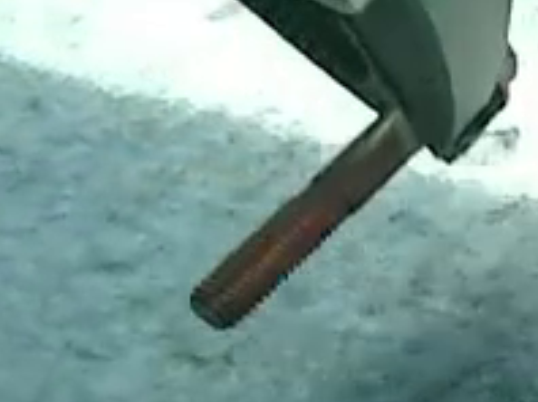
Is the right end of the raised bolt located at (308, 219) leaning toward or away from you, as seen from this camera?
Away
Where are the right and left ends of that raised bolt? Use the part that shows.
(409, 123) and (202, 320)
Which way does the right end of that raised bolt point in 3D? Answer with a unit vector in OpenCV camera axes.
(0.69, -0.70, 0.15)
